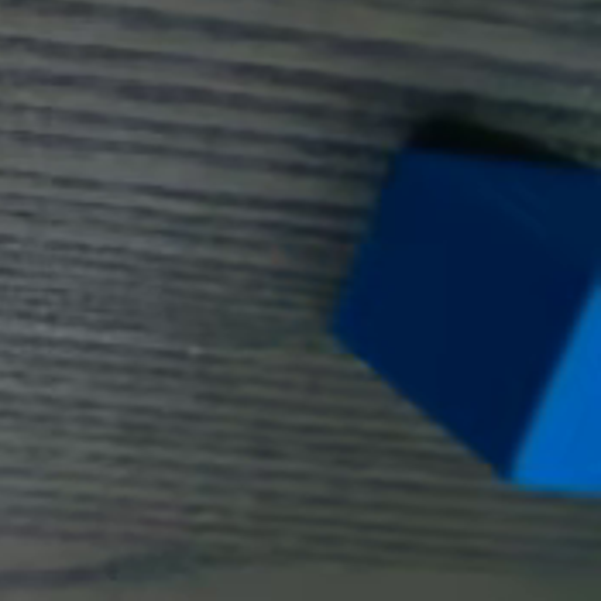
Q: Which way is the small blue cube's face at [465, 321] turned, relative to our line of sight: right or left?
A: left
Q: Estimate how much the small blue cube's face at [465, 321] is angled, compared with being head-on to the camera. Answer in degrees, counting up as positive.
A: 3
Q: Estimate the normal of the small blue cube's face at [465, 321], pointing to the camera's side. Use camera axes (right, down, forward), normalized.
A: x=-0.78, y=-0.04, z=-0.63
